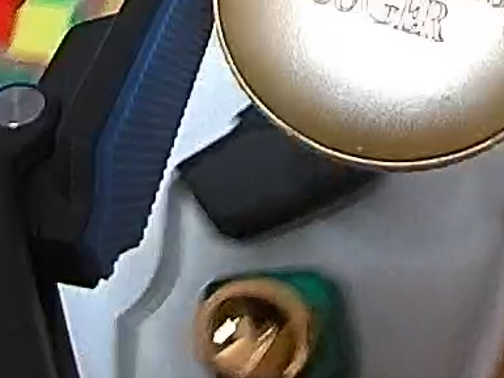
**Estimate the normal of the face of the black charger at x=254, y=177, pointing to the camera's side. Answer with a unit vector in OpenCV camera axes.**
(-0.28, -0.11, -0.95)

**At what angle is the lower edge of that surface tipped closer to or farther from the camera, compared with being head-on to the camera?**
closer by 7 degrees

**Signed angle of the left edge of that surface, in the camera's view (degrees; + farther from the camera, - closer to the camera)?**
16

